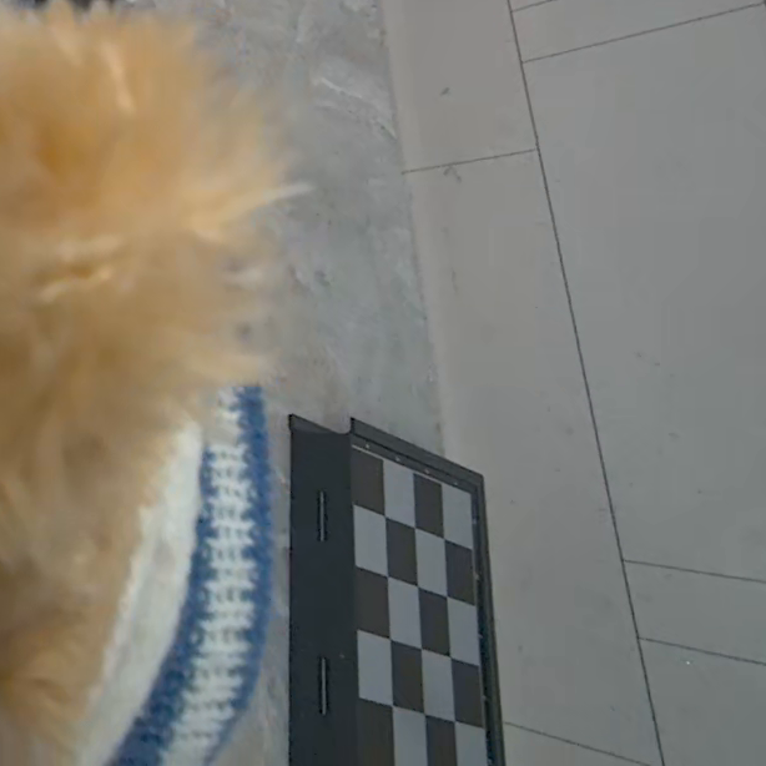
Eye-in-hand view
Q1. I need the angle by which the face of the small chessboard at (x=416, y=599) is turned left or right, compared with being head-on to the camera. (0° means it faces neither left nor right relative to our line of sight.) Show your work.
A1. Normal (right, down, forward): [0.87, -0.06, -0.49]
Result: 61 degrees right.

